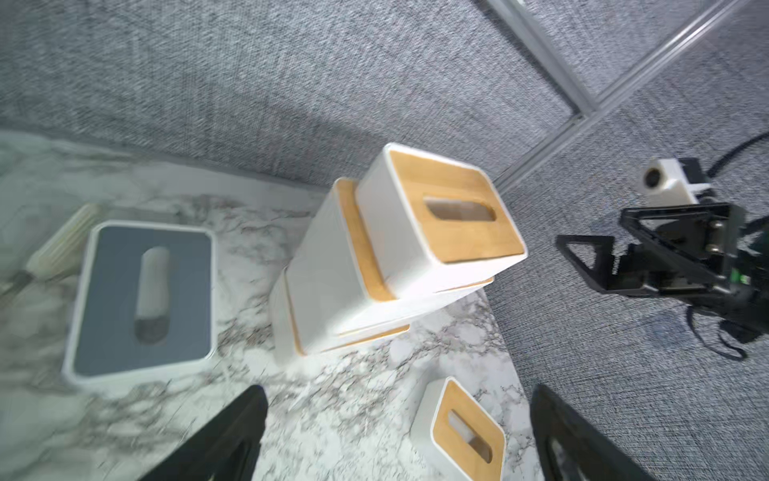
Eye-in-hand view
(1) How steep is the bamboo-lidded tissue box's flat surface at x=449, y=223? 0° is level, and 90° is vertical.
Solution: 1°.
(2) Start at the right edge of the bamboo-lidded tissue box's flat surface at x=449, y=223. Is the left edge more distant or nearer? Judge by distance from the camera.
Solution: Nearer.
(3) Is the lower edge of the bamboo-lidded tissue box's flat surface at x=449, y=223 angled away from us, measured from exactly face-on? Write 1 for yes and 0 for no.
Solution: 0
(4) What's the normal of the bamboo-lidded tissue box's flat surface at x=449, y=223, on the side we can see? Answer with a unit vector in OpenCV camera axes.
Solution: x=0.55, y=-0.50, z=-0.67
